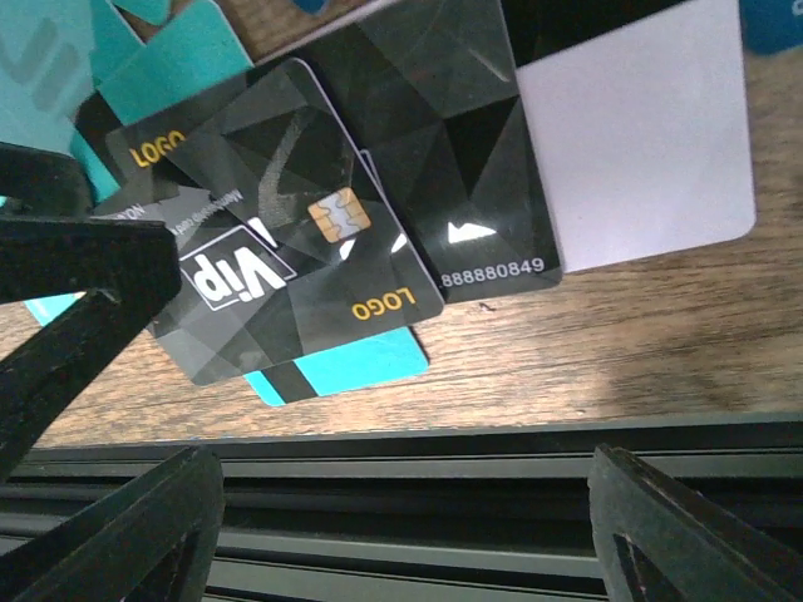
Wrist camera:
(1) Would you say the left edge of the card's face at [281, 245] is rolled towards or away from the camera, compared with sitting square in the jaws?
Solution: away from the camera
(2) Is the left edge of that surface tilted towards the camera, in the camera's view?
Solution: no
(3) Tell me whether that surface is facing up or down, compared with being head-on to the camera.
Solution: down
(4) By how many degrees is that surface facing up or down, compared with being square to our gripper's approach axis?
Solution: 8° down
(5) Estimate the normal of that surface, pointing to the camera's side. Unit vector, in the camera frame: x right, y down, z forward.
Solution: [-0.30, 0.52, -0.80]
